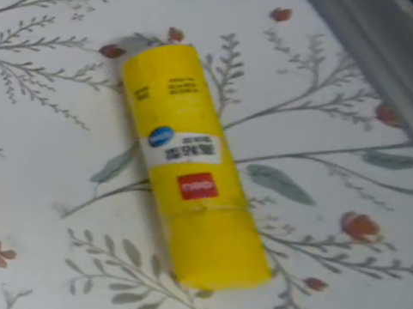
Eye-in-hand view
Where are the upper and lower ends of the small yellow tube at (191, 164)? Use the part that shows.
(158, 47) and (227, 289)
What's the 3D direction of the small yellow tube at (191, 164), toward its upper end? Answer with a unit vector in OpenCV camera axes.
(-0.20, -0.93, 0.32)
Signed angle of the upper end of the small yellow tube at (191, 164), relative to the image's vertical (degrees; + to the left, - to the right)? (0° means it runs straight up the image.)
16
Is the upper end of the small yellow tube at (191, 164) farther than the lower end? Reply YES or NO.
YES
